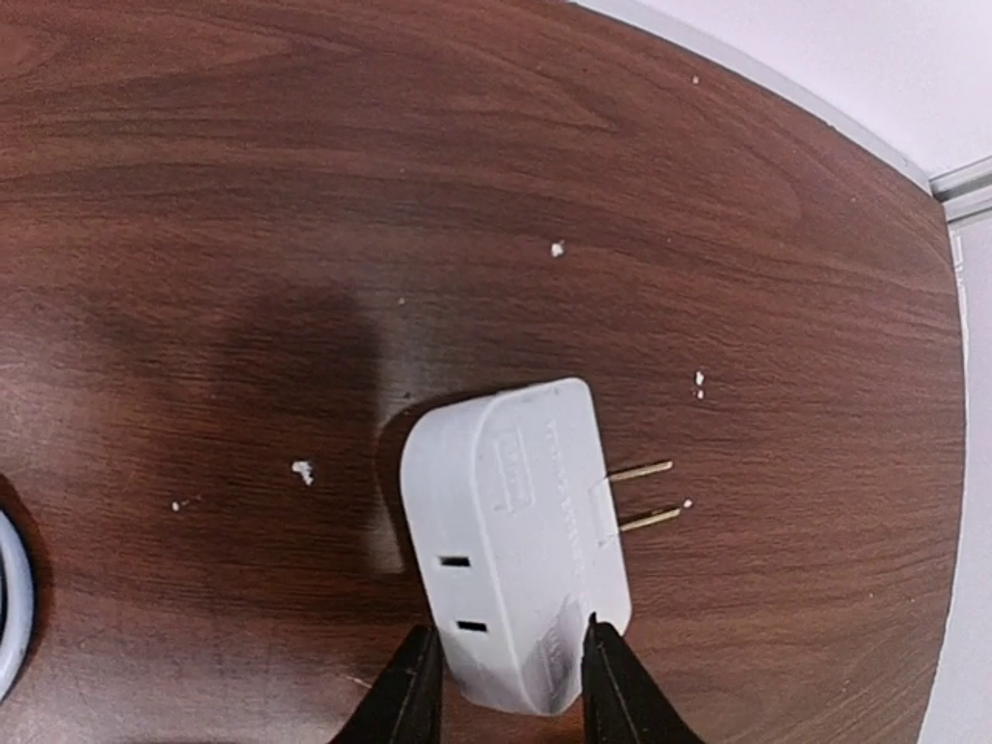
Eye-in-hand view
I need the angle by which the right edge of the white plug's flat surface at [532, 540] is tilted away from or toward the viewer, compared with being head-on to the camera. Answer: Away from the viewer by 48 deg
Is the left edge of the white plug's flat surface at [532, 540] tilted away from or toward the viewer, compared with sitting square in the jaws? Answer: Toward the viewer
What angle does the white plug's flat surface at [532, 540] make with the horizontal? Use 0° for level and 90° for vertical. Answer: 28 deg
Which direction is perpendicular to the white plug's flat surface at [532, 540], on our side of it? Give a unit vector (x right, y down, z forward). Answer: [0.70, -0.23, -0.68]
